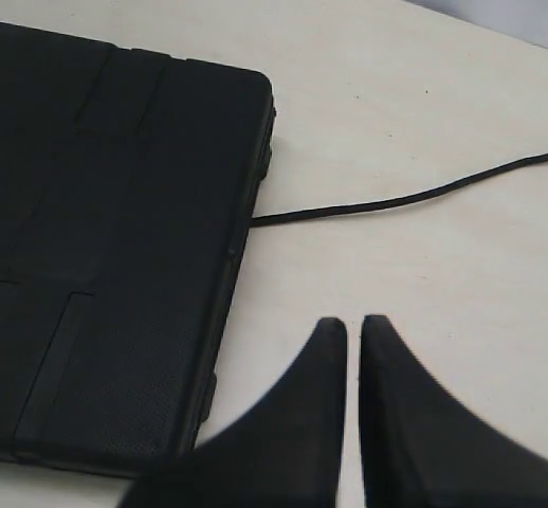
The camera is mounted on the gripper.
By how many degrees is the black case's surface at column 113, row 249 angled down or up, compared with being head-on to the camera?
Up by 32°.
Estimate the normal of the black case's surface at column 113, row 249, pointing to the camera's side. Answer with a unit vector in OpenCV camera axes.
[0.04, -0.51, -0.86]
